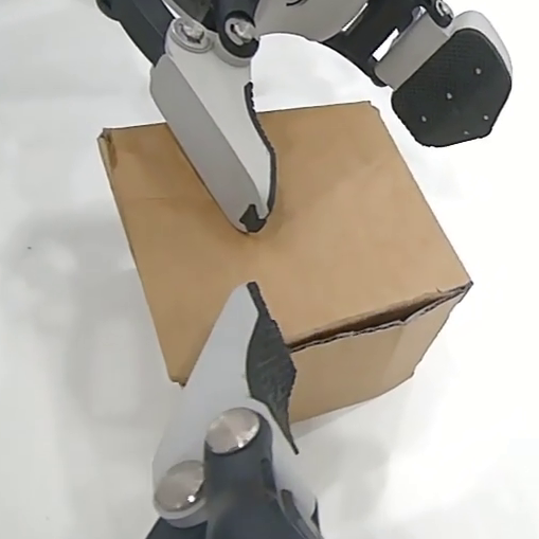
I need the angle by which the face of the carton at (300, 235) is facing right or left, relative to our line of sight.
3 degrees right

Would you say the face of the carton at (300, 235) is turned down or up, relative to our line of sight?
Up

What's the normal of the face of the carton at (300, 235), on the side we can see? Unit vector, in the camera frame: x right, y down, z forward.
x=0.00, y=-0.43, z=-0.90

